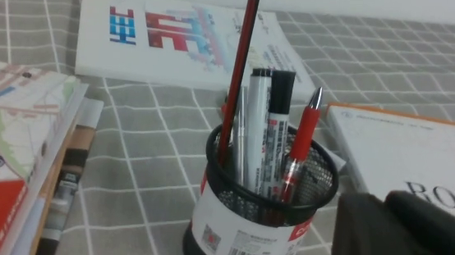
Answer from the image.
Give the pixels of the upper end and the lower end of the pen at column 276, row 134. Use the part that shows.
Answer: column 282, row 70 and column 270, row 198
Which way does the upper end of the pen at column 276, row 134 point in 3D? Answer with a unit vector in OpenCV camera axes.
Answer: [0.10, -1.00, 0.00]
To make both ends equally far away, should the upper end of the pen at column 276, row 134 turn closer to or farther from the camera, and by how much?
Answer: 0°.
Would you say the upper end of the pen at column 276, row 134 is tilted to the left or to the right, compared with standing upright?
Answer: To the left.
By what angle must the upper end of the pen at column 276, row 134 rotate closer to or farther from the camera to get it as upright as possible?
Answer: Turn it closer to the camera by 34°.
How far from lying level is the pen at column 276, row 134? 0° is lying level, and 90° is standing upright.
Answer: 53°.
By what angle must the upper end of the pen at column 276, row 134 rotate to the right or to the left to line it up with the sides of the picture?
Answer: Turn it to the left by 6°.
